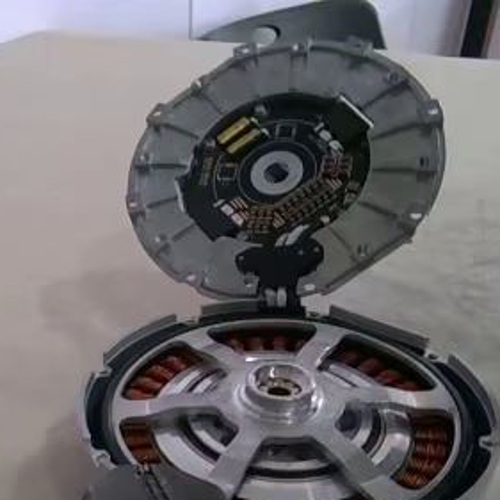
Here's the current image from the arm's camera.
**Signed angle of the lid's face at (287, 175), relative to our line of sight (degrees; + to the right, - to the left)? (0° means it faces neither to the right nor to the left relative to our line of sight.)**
-2

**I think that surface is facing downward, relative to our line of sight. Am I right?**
Yes

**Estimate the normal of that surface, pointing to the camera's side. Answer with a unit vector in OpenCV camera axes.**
[-0.09, 0.25, -0.96]

